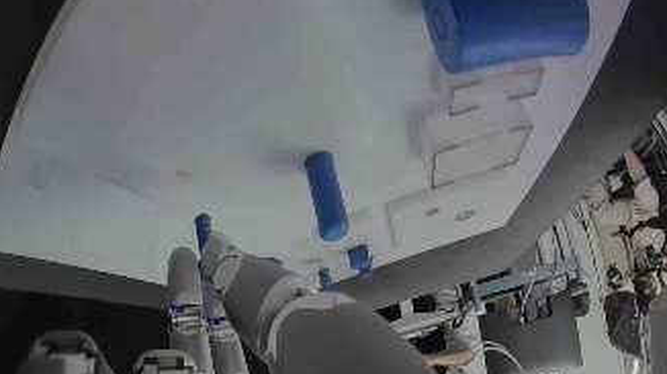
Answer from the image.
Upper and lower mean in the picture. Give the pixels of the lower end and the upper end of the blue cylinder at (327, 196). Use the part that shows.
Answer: (337, 239) and (315, 153)
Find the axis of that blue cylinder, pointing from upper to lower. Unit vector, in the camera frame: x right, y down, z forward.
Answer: x=0.27, y=0.81, z=-0.52
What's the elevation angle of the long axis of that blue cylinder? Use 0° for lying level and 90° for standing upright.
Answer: 88 degrees.
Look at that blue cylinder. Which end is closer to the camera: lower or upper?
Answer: Lower.
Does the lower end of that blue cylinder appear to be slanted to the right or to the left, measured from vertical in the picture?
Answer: Right.
